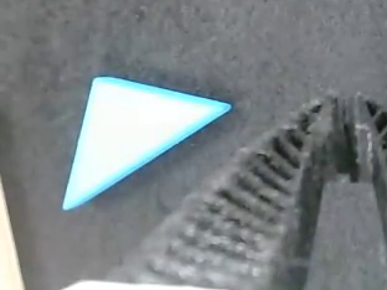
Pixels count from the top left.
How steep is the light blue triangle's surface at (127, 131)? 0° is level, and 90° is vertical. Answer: 0 deg.
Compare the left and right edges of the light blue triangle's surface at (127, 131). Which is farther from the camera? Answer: The left edge.
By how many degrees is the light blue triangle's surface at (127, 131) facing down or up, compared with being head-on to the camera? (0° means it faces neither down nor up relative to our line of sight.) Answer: Down by 7 deg.
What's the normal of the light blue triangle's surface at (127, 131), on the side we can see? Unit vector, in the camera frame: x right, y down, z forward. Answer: [-0.37, 0.14, -0.92]
